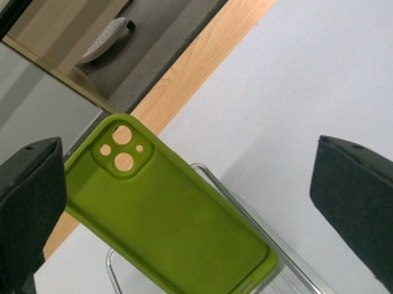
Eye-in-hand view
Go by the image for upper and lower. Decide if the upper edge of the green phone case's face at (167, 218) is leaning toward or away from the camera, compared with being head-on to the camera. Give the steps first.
Normal (right, down, forward): [0.13, 0.22, -0.97]
Result: toward

